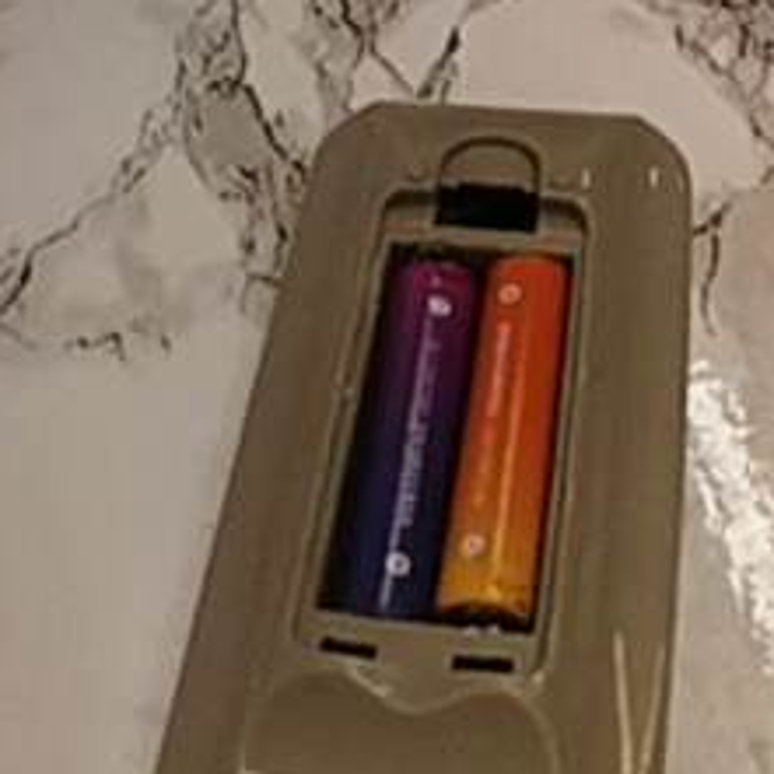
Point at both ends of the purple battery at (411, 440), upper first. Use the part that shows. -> (444, 262) and (377, 618)
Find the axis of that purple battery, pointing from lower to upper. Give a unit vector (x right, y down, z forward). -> x=0.18, y=-0.86, z=0.49
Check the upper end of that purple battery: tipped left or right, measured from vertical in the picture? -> Right.
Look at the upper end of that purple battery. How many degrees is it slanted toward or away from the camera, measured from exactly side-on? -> 28 degrees away.
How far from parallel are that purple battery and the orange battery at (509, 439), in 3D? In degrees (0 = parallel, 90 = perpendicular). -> 1 degree.
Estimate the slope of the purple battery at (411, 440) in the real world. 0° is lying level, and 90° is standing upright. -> 0 degrees.
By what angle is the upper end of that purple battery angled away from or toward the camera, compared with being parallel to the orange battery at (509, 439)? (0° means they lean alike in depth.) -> 0 degrees.
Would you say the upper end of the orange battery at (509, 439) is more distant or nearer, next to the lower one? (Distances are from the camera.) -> More distant.
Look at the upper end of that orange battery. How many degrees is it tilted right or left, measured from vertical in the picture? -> 7 degrees right.
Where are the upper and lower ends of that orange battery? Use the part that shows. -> (530, 255) and (485, 622)
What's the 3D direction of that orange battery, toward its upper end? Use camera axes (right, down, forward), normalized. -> x=0.16, y=-0.86, z=0.49
